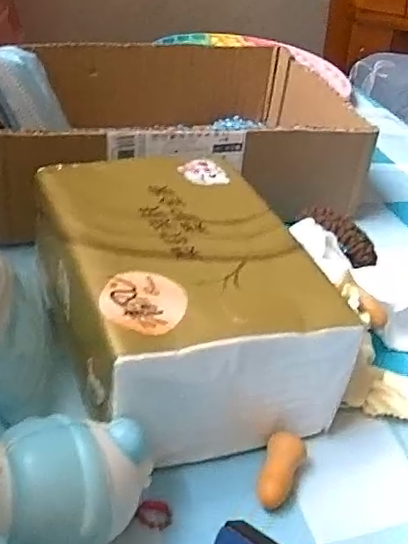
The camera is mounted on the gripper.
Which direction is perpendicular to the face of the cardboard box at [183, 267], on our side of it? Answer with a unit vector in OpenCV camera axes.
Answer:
[0.14, -0.80, -0.58]
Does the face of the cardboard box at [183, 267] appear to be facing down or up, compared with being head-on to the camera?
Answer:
Up
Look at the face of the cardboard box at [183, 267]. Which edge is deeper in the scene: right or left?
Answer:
The right edge
